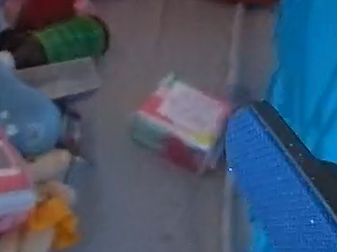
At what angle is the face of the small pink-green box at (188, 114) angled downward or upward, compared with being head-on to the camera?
Upward by 38 degrees.
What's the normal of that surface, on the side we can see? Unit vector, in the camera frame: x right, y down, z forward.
[0.21, -0.58, -0.79]
